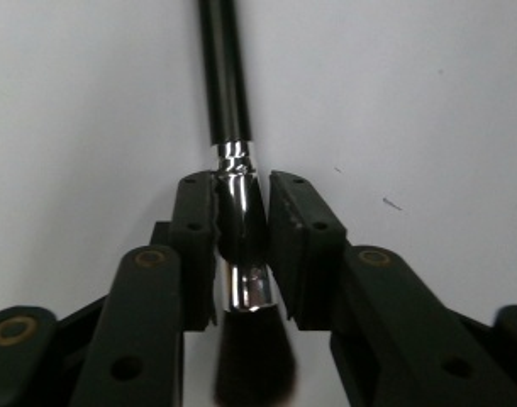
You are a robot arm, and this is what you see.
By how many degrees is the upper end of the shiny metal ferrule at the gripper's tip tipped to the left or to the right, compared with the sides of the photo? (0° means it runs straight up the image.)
4 degrees left.
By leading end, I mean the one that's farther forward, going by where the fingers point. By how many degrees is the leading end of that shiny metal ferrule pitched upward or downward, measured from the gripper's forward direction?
71 degrees up.
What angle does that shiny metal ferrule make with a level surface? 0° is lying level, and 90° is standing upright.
4 degrees.
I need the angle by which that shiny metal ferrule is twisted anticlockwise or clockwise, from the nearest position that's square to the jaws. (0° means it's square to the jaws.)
4 degrees anticlockwise.
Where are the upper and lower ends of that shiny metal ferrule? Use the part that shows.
235,141 and 247,311
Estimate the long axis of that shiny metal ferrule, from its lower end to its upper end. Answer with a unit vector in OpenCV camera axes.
[-0.07, -1.00, 0.02]
